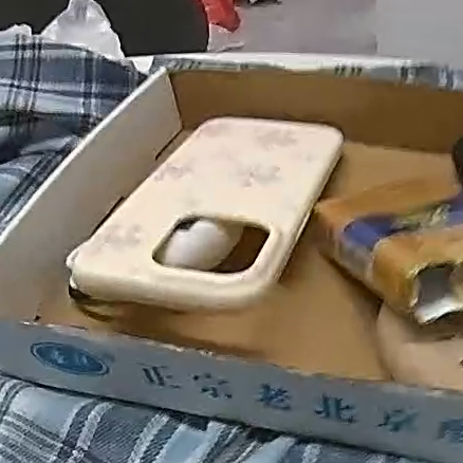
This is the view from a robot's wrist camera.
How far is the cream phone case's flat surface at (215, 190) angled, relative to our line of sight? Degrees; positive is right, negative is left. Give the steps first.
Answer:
Normal (right, down, forward): [-0.03, -0.86, -0.52]
Result: -6
